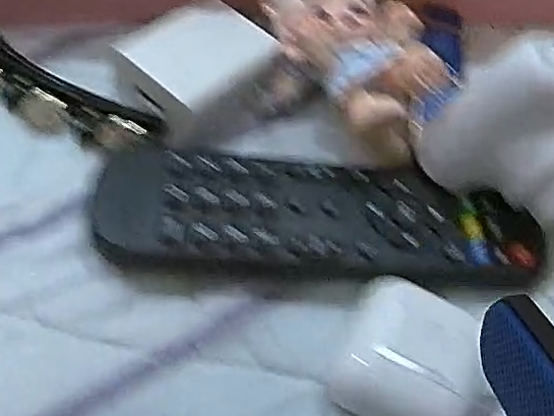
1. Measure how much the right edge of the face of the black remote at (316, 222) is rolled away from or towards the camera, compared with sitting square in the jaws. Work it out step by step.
Normal (right, down, forward): (0.17, -0.55, -0.82)
Line between the fingertips: (0.99, 0.00, 0.11)
Result: 5 degrees away from the camera
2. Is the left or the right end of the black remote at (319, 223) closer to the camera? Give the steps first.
Ends: right (545, 243); left (93, 195)
Axis, left to right (right, down, forward): (0.98, 0.12, 0.13)
Result: the left end
